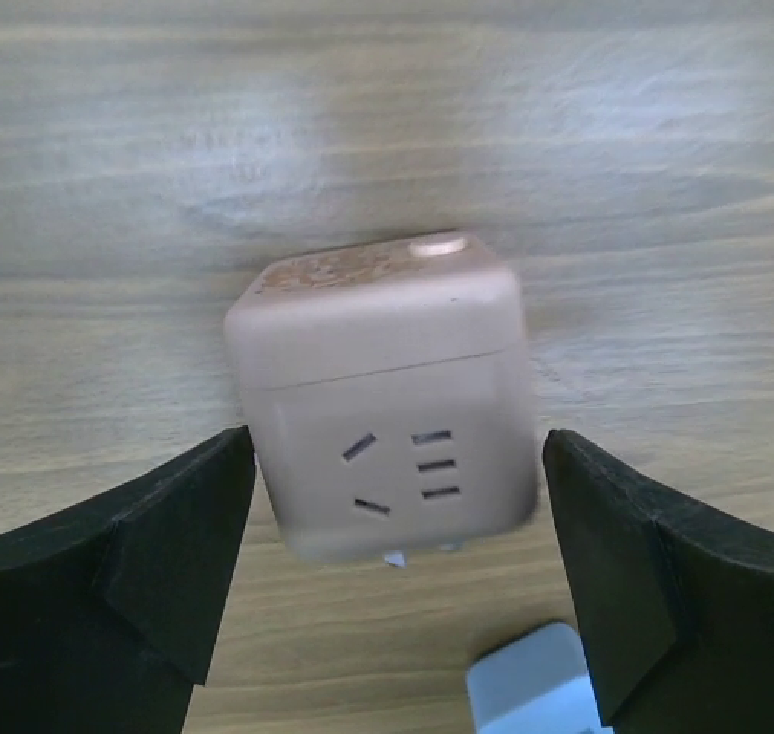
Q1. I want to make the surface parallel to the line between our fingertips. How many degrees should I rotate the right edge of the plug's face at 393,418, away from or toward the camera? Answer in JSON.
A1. {"turn": "toward", "degrees": 4}

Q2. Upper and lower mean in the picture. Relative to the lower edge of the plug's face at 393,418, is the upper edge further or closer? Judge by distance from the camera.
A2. Closer

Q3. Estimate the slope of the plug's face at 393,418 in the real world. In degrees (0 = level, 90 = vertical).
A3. 1°

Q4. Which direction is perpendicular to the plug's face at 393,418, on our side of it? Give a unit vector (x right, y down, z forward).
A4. [0.01, 0.32, -0.95]

